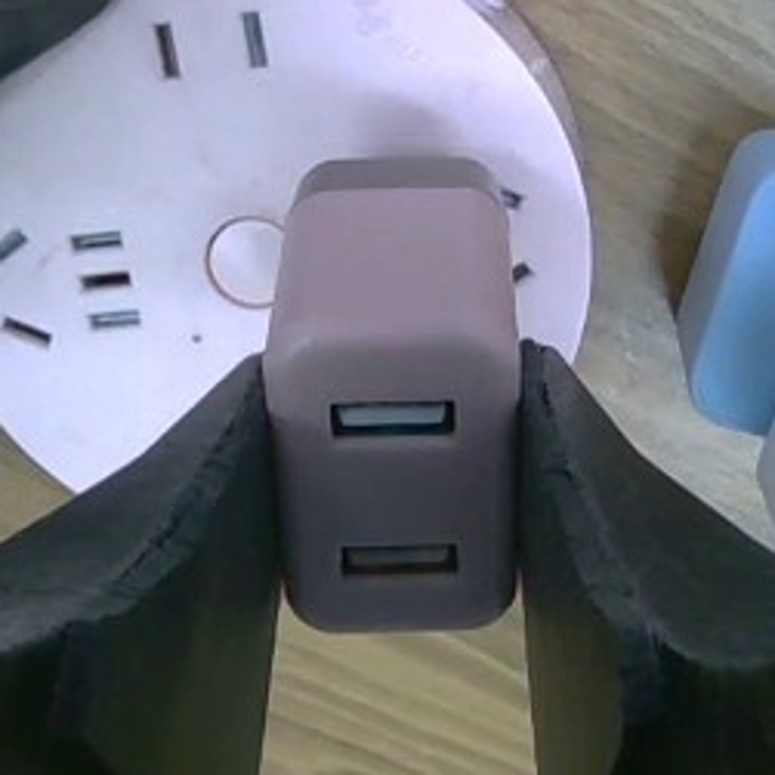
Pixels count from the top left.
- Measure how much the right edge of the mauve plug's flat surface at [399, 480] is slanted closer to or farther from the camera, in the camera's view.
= Closer by 2°.
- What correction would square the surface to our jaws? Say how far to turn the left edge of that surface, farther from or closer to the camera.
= Turn it farther from the camera by 1°.
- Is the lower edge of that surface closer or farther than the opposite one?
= Farther.
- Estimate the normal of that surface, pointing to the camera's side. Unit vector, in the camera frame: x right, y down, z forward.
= x=-0.03, y=0.42, z=-0.91
